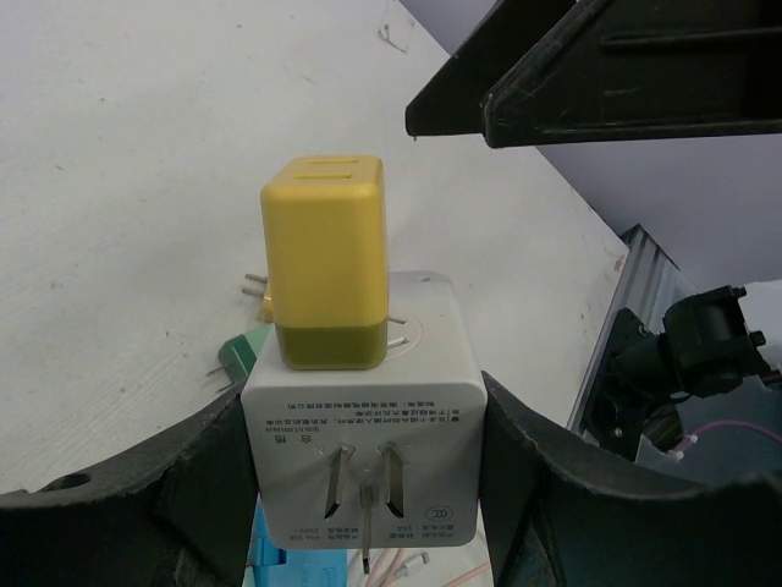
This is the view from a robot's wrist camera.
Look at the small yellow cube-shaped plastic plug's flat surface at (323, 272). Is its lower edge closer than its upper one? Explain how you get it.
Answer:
Normal (right, down, forward): x=0.01, y=0.40, z=-0.92
Result: No
